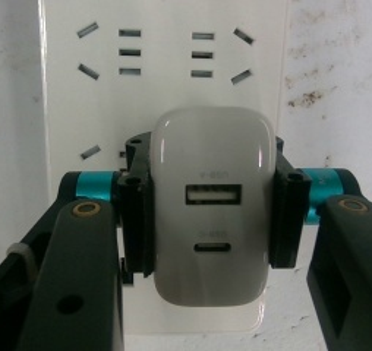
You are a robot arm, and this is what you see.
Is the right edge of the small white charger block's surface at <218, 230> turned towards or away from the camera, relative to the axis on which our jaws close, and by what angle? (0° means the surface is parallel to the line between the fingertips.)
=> 0 deg.
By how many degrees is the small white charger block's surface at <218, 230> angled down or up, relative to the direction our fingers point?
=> 5 deg up.
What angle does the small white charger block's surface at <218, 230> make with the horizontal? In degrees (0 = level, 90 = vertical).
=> 3 deg.
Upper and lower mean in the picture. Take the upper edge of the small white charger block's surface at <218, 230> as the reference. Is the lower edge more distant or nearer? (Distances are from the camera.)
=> More distant.
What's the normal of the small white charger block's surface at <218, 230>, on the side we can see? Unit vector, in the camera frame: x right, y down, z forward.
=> (0.05, 0.23, -0.97)
